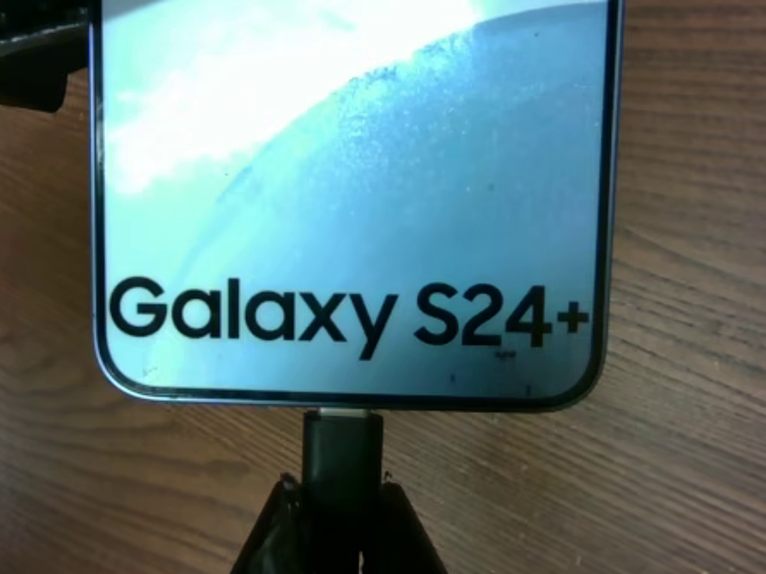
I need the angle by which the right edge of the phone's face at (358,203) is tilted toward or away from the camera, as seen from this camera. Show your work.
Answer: Normal (right, down, forward): [0.01, 0.05, -1.00]
Result: 2 degrees toward the camera
